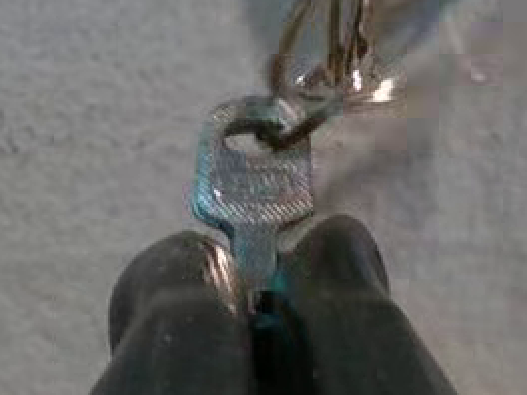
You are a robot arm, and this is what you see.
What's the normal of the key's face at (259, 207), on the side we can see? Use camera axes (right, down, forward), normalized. (0.05, -0.64, -0.77)
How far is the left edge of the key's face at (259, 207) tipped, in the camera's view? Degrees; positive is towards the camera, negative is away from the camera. 4
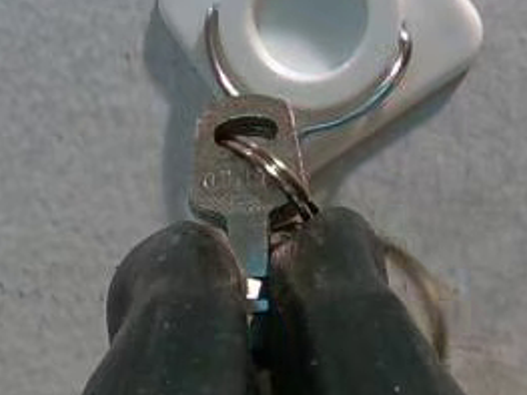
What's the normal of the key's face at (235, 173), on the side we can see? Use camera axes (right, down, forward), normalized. (-0.14, -0.64, -0.76)
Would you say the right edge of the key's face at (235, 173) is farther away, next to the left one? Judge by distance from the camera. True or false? False
